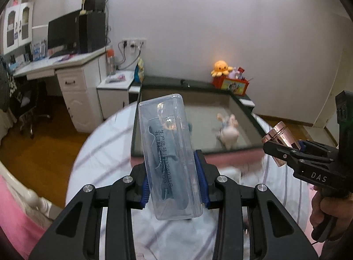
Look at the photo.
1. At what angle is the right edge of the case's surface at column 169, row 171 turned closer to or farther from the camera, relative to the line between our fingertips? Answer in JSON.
{"direction": "none", "degrees": 0}
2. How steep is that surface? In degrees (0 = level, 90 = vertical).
35°.
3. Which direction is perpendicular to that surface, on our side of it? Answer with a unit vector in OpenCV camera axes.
x=0.03, y=-0.22, z=-0.97
